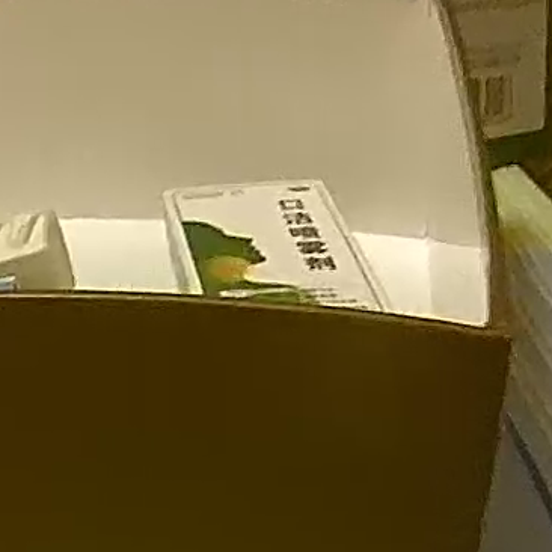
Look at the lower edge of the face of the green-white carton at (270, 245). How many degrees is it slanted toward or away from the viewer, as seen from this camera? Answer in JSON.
{"direction": "toward", "degrees": 60}

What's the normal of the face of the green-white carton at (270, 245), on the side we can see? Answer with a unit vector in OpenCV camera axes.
(-0.01, -0.86, -0.52)

